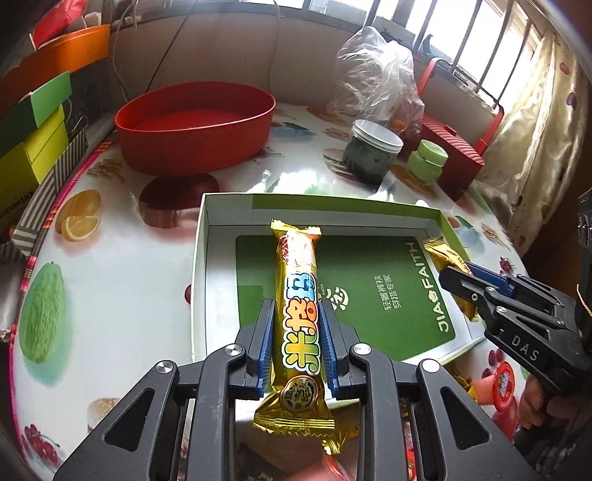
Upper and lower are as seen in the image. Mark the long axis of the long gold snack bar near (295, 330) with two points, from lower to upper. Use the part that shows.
(296, 437) and (294, 220)

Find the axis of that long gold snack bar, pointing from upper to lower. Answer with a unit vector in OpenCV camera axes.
x=0.01, y=0.71, z=-0.70

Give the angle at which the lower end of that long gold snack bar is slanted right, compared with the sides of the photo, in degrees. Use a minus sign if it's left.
1

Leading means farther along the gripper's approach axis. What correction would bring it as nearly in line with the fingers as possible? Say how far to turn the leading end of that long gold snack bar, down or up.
turn it down by 32 degrees

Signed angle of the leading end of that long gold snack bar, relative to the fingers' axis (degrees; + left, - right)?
0

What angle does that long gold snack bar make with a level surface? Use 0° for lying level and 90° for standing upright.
6 degrees

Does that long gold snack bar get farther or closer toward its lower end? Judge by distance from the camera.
closer

